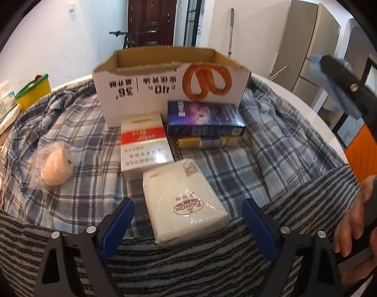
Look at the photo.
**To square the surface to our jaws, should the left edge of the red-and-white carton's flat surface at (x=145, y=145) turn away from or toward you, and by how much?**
Turn it 5° away from me

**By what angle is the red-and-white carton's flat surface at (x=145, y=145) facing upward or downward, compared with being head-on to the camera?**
42° upward

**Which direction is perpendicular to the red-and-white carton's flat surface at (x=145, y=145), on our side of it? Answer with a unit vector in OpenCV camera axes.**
x=0.10, y=-0.65, z=-0.75

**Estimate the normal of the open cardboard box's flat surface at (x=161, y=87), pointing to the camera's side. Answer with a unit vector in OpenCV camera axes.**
x=0.17, y=0.73, z=-0.66

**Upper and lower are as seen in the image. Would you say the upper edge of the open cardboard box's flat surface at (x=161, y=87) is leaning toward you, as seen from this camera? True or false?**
True

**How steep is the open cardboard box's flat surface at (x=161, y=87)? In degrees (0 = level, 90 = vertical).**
88°

